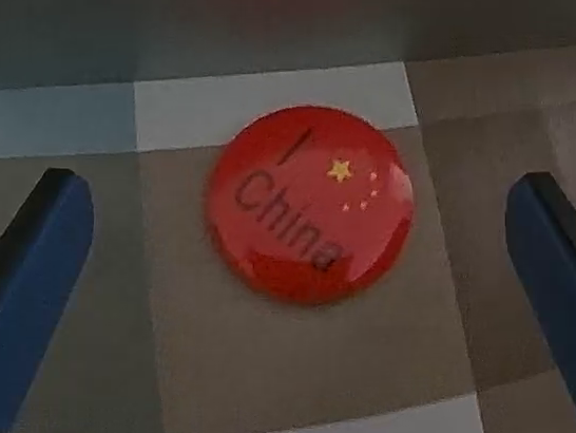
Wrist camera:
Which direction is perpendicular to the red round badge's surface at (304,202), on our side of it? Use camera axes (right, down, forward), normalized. (0.00, -0.23, -0.97)
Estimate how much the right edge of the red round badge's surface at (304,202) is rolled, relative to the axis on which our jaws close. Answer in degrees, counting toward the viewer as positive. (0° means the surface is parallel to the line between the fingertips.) 0
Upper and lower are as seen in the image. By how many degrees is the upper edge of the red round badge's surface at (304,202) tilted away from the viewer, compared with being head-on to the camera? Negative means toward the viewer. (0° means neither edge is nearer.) 15
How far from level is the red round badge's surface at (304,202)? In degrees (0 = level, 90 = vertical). 6 degrees
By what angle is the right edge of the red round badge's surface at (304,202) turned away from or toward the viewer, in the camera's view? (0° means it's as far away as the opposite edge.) Away by 1 degree
